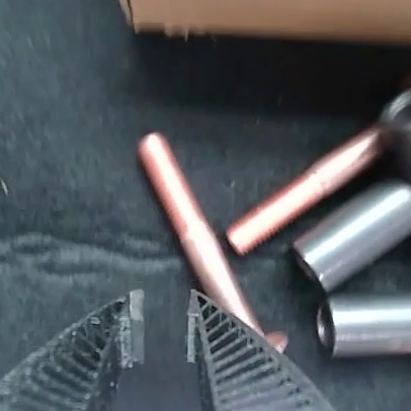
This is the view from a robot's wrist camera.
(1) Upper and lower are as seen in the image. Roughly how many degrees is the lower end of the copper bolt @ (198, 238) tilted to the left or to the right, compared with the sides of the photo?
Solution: 27° to the right
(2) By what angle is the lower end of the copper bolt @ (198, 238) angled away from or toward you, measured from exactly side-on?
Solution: 0°
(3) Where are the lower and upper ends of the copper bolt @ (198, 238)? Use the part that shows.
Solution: (251, 341) and (145, 136)
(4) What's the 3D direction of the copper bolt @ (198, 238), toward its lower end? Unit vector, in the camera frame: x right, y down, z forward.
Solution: [0.46, 0.89, -0.06]
